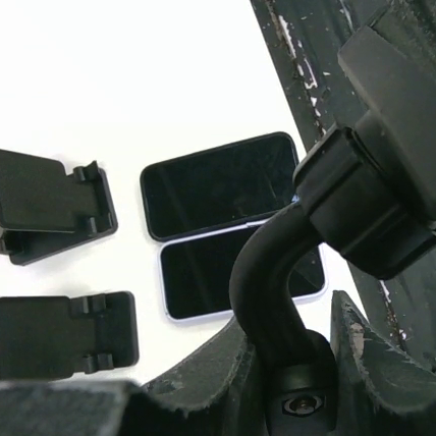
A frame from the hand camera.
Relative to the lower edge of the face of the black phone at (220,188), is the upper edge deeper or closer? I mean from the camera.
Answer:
Deeper
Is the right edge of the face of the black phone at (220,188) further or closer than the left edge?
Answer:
Closer
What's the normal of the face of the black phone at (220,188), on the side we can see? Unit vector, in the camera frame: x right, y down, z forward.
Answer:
[-0.33, -0.18, -0.93]
